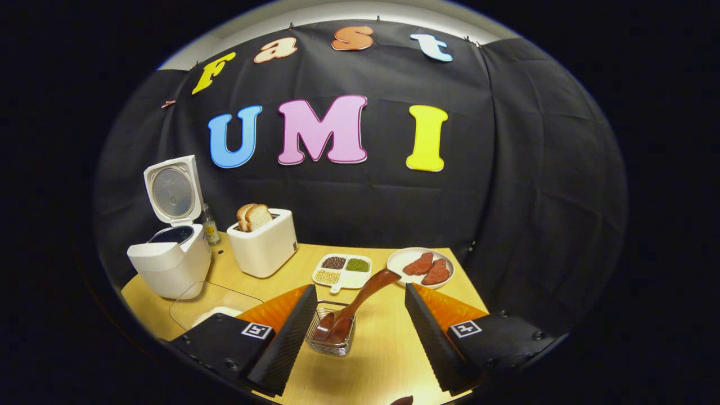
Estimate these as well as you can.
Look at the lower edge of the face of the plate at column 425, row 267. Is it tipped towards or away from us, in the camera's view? Towards.
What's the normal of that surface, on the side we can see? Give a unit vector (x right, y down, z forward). x=-0.12, y=-0.95, z=-0.29
